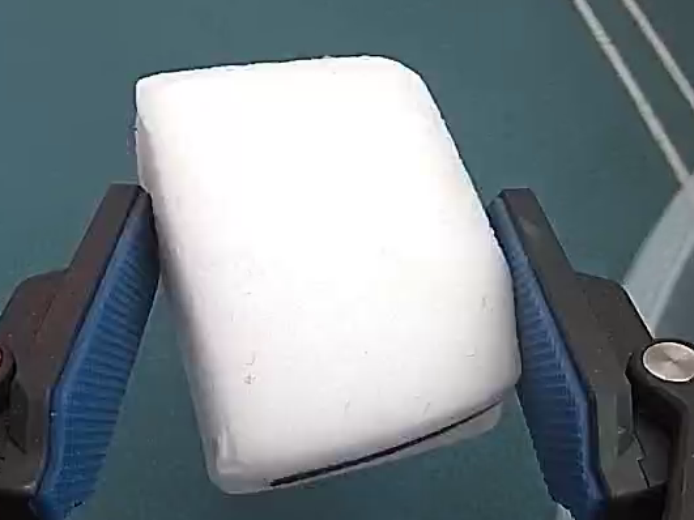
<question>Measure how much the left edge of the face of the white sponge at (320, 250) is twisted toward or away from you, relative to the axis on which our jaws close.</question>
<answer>Toward by 6°.</answer>
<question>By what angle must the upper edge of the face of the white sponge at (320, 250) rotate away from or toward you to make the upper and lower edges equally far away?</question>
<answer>Turn it toward me by 25°.</answer>
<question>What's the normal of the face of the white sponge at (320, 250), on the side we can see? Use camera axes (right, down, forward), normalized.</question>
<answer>(0.14, -0.41, -0.90)</answer>
